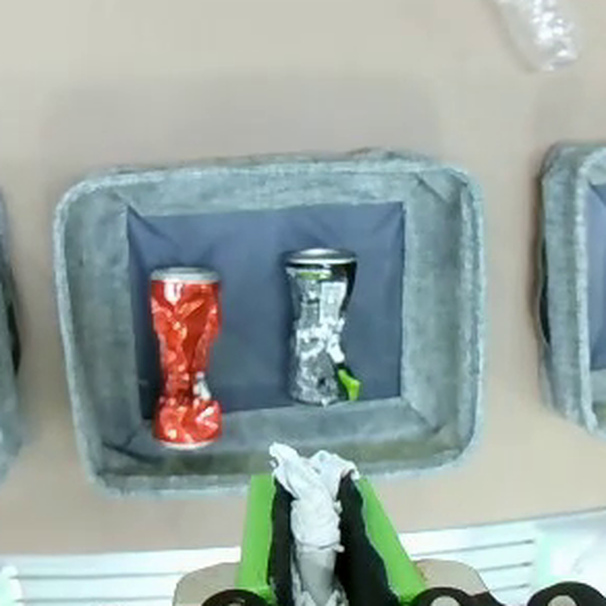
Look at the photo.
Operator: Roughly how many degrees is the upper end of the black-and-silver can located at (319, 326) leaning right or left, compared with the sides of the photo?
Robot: Right by 2 deg.
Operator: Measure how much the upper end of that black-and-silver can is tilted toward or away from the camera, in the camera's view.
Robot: Toward by 19 deg.
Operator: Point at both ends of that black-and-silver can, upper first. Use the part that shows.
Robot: (322, 248) and (317, 405)
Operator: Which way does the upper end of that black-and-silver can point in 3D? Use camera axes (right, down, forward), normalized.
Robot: x=0.02, y=-0.95, z=-0.30
